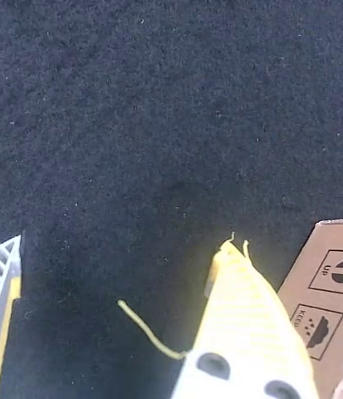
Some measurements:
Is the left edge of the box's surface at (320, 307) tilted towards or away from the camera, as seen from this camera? Away
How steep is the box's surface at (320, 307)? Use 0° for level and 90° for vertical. 89°
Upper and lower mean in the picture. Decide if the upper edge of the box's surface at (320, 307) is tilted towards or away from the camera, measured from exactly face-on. Away
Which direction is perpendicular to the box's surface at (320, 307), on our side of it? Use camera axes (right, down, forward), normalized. (-0.73, -0.61, -0.31)
